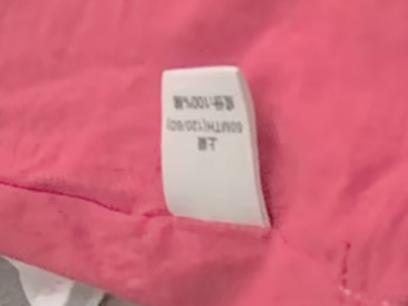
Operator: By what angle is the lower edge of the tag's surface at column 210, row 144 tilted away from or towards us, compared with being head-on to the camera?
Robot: Away from us by 5 degrees
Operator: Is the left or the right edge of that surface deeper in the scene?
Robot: The left edge
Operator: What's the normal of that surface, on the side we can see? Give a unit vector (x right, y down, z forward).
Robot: [-0.61, 0.07, -0.79]
